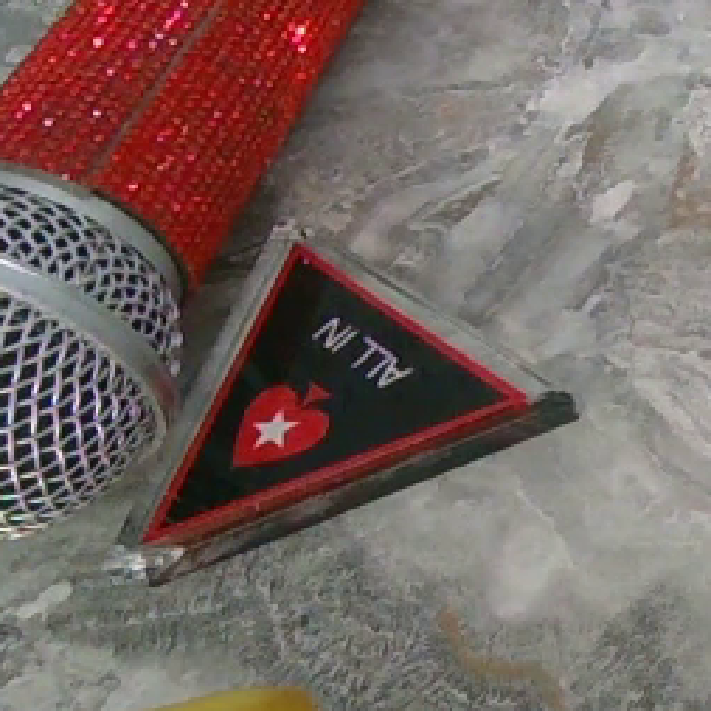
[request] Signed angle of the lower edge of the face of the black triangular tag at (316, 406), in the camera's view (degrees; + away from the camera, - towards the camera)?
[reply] -35
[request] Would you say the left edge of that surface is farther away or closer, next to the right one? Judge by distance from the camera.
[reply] Farther away.
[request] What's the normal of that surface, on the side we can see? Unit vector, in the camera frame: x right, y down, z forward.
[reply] [-0.35, -0.56, -0.75]
